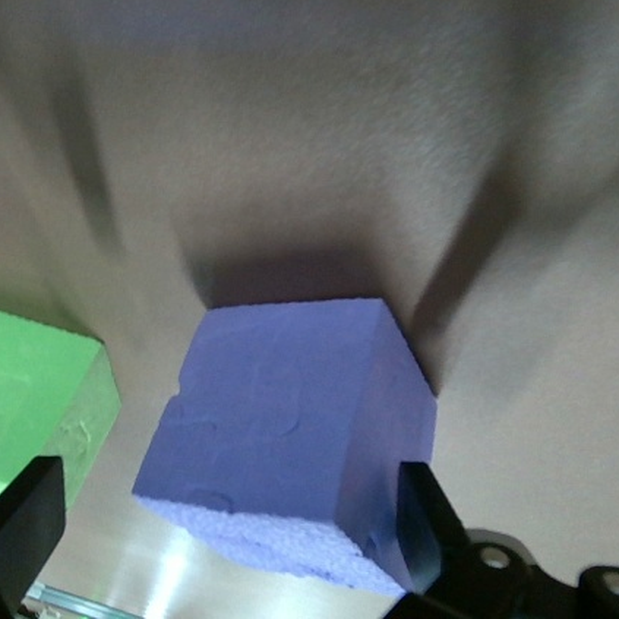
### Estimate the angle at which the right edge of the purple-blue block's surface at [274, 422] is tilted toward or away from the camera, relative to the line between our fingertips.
26° toward.

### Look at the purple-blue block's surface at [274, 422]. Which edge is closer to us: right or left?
Right.

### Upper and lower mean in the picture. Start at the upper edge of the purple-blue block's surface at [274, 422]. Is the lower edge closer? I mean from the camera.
Yes.

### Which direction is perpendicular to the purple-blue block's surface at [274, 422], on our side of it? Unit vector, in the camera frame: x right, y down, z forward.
[-0.41, -0.60, -0.69]

